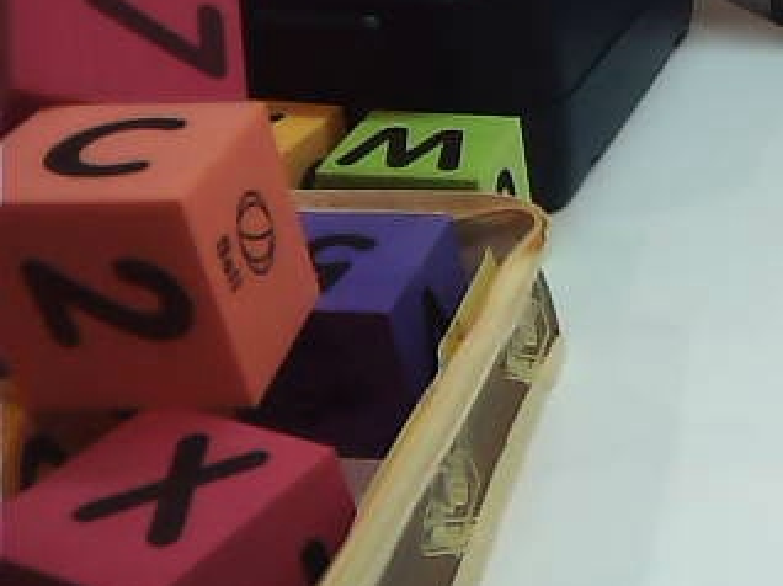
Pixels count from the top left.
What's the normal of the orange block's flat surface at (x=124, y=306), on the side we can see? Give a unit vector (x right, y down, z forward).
[-0.22, 0.48, -0.85]
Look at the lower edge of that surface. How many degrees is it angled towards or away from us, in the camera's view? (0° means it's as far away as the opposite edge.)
Away from us by 33 deg.
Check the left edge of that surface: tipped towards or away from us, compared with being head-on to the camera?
Away from us.
